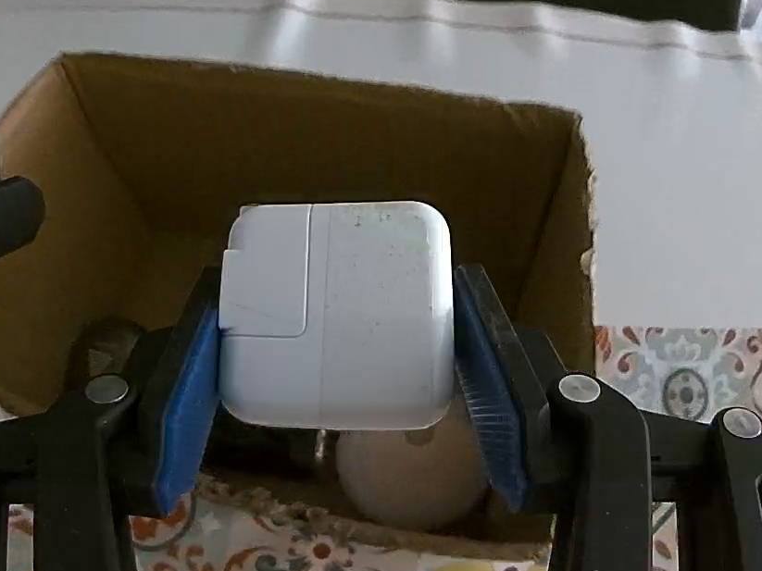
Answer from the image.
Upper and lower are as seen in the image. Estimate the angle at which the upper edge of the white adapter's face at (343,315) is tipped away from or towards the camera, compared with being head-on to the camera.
8 degrees away from the camera
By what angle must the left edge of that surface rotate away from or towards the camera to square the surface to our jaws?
turn it 5 degrees towards the camera
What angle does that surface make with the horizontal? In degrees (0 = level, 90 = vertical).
17 degrees
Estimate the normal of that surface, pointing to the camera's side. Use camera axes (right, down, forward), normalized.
(-0.01, -0.19, -0.98)
